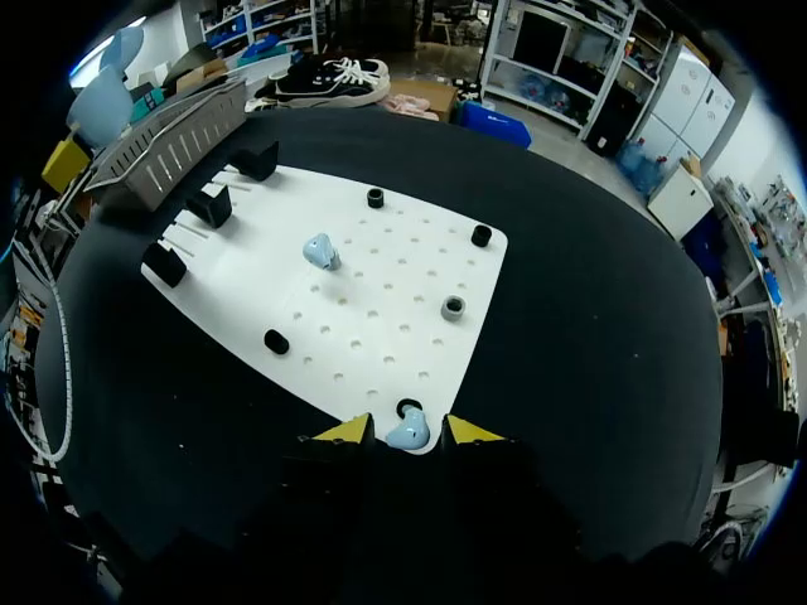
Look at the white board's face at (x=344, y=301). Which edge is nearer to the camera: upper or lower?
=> The lower edge.
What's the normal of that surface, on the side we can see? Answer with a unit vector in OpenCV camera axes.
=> (0.03, -0.44, -0.90)
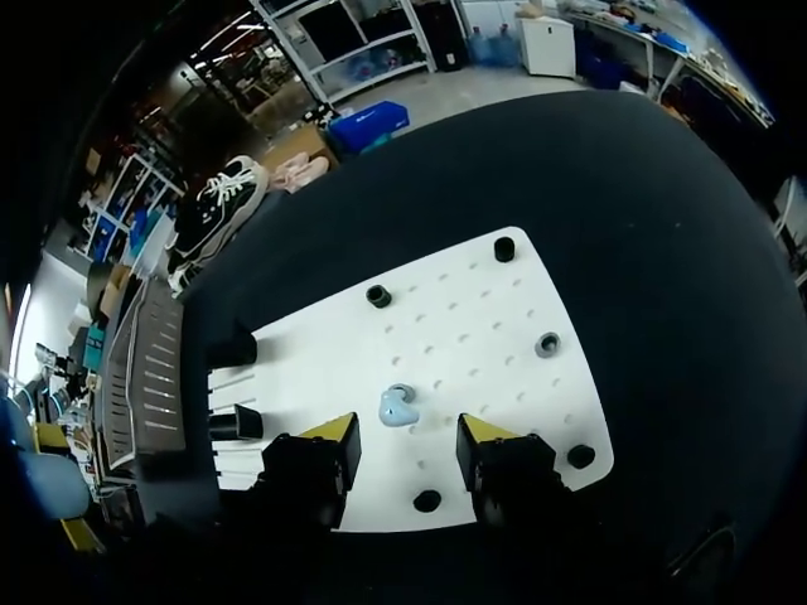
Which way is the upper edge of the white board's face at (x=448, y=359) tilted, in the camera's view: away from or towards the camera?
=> Away from the camera.
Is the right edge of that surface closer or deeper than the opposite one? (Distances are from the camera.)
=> Closer.
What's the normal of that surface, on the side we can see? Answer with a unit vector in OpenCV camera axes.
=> (-0.34, -0.37, -0.87)
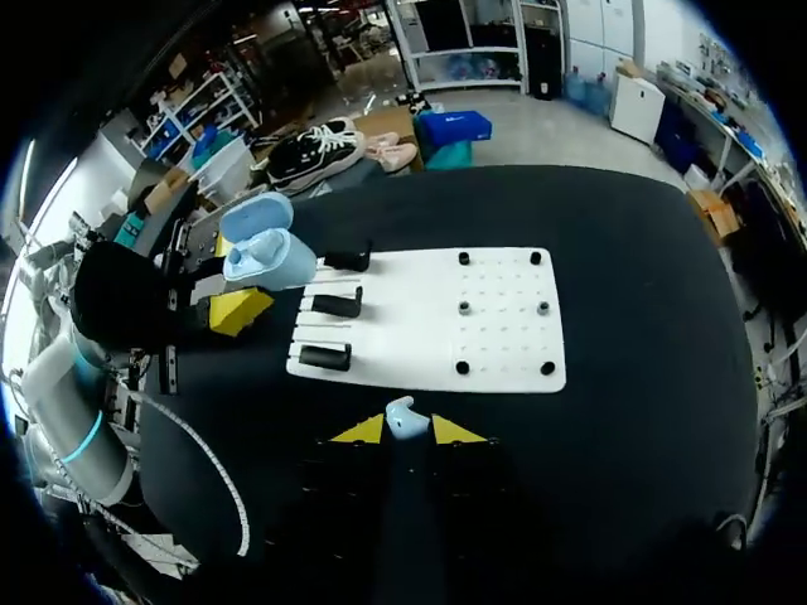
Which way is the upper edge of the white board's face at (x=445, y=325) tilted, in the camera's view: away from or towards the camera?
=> Away from the camera.
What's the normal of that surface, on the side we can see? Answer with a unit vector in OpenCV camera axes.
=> (-0.25, -0.44, -0.86)
